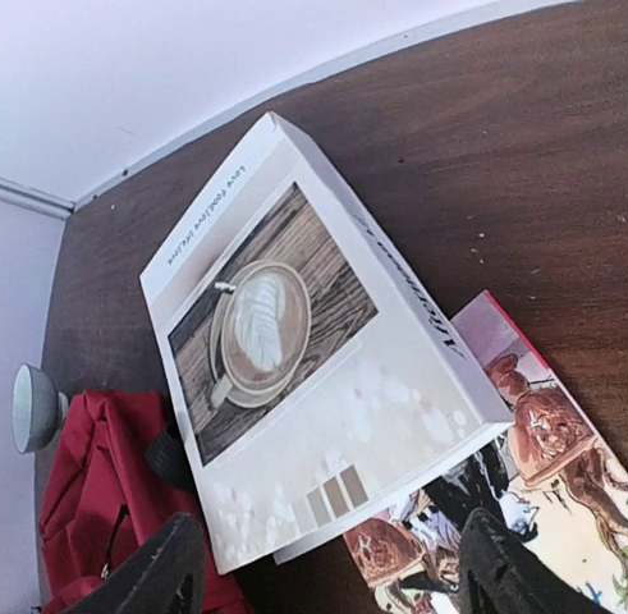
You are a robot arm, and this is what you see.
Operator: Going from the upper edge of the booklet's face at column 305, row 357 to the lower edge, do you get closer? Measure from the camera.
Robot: yes
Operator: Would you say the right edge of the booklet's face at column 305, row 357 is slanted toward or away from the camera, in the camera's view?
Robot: toward the camera
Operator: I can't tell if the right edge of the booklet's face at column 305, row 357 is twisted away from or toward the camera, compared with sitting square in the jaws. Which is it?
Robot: toward the camera
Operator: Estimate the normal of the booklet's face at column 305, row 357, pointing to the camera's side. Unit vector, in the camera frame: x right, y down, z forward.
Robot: [-0.66, -0.21, -0.72]
